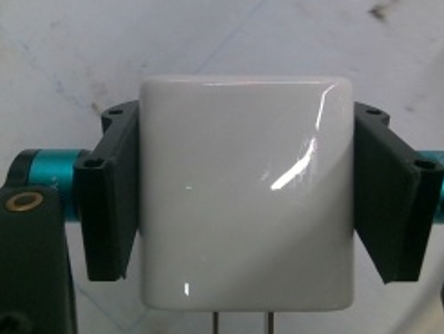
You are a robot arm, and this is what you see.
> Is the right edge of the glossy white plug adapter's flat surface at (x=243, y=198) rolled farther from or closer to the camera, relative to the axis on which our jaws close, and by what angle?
2 degrees closer to the camera
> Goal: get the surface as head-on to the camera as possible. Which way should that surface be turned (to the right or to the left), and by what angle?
Turn it 4 degrees to the left
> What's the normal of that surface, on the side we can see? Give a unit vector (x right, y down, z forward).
(0.02, 0.06, -1.00)
